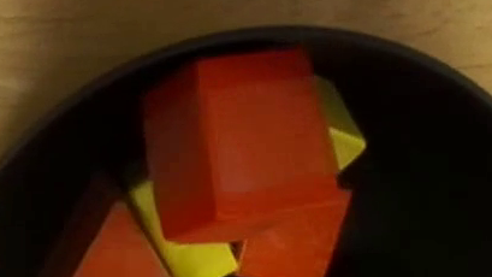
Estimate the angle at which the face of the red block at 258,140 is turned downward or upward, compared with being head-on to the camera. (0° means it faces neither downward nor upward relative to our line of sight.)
25° up
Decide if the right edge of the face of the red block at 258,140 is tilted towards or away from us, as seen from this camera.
Away
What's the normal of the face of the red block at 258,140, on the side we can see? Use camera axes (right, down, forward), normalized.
[0.33, -0.40, -0.86]
